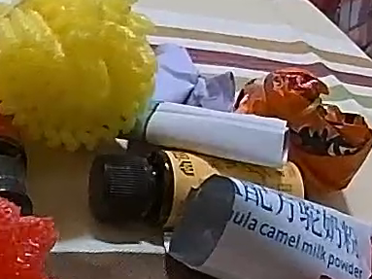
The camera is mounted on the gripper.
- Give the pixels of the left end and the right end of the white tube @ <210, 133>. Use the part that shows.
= <131, 119> and <288, 147>
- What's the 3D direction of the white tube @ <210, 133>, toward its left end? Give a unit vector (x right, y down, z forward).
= x=-0.91, y=-0.15, z=0.38
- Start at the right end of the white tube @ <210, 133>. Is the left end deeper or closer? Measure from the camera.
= Deeper.
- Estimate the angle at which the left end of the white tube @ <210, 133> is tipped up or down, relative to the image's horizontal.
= 10° up.
